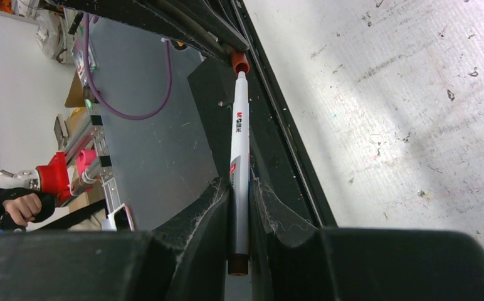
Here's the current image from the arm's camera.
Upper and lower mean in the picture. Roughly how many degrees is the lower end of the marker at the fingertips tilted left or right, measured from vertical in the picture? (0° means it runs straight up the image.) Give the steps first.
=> Ends: lower 240,275; upper 240,71
Result: 0 degrees.
